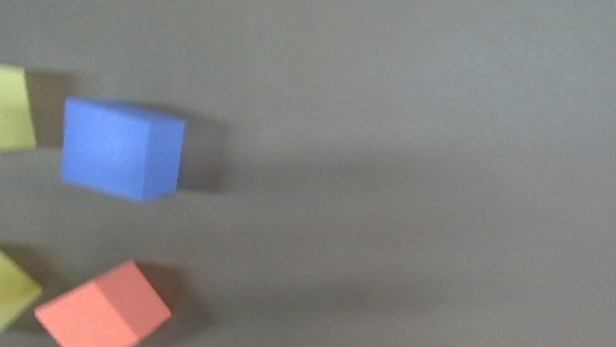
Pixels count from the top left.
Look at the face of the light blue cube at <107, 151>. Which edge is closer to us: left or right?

The right edge.

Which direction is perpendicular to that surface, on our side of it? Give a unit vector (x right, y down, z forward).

[-0.17, 0.12, -0.98]

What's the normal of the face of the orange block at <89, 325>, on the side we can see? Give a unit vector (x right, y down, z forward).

[-0.21, 0.10, -0.97]

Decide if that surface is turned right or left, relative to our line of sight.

Left.

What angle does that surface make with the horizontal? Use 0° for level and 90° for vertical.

0°.

